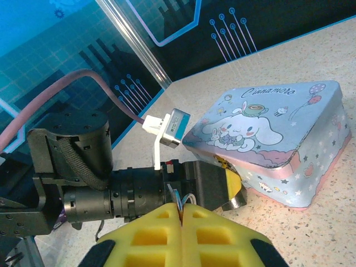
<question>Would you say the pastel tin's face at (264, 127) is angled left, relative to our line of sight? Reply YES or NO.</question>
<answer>YES</answer>
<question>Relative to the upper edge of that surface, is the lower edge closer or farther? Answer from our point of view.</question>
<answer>closer</answer>
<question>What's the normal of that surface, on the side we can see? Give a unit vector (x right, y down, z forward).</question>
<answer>x=-0.58, y=-0.69, z=-0.43</answer>
